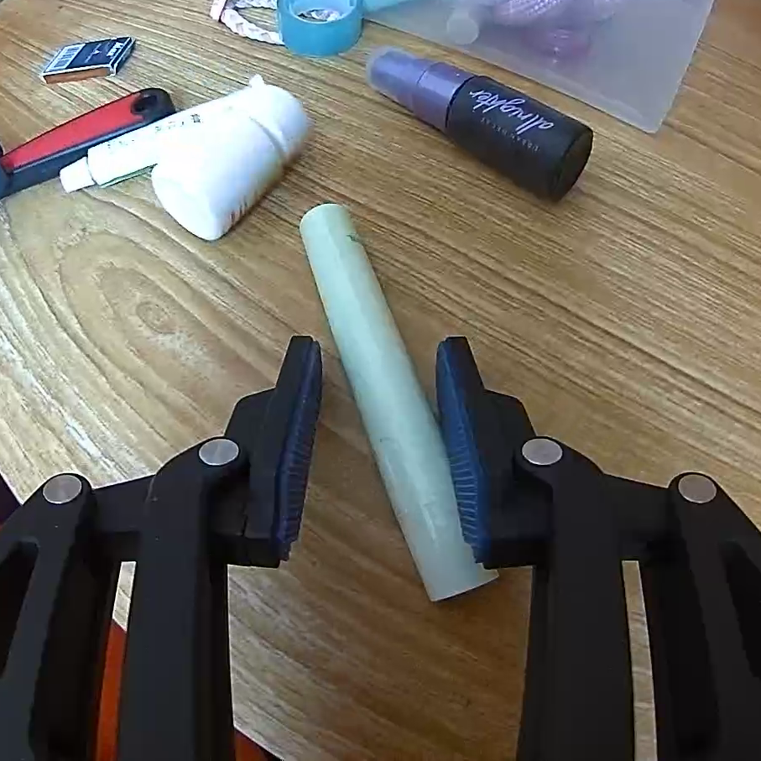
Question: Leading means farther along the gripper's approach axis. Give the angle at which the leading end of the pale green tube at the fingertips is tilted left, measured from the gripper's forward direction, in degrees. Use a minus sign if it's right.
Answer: 20

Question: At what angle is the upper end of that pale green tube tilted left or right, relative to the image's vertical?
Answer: left by 19°

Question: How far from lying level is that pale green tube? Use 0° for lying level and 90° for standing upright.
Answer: 2°

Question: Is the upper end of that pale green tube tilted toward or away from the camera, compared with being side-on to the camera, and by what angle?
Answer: away from the camera by 25°

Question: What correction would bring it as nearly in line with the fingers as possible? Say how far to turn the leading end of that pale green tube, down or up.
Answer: turn it down by 33°

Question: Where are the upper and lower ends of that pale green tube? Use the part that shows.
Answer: column 323, row 204 and column 458, row 594

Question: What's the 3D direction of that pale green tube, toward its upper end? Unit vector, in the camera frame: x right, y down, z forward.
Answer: x=-0.29, y=-0.87, z=0.40

